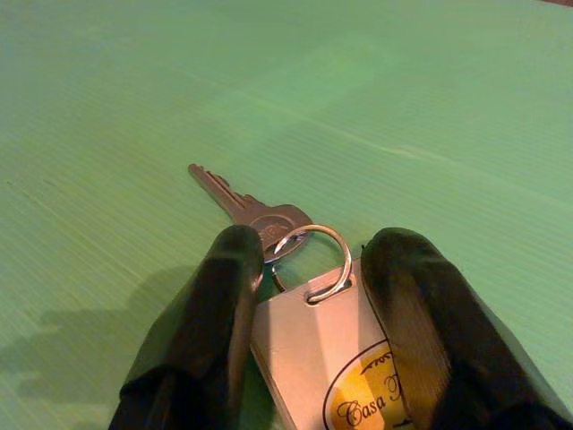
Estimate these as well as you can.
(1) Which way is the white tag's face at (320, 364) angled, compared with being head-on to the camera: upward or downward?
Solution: Upward.
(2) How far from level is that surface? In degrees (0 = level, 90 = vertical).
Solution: 5 degrees.
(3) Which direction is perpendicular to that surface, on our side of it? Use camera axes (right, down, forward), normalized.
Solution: x=-0.01, y=-0.55, z=-0.84
